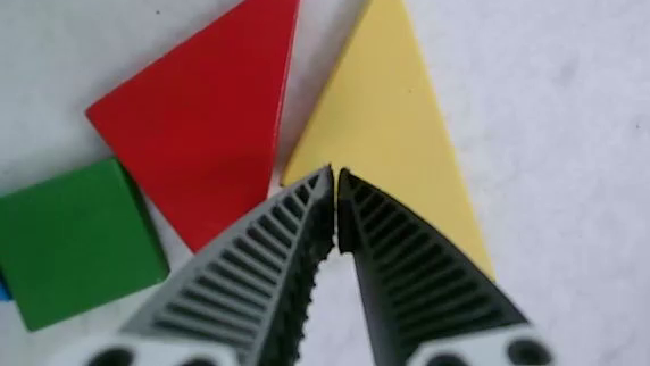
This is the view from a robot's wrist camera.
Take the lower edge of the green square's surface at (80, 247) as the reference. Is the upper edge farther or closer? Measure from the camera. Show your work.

Normal (right, down, forward): (0.04, 0.24, -0.97)
Result: closer

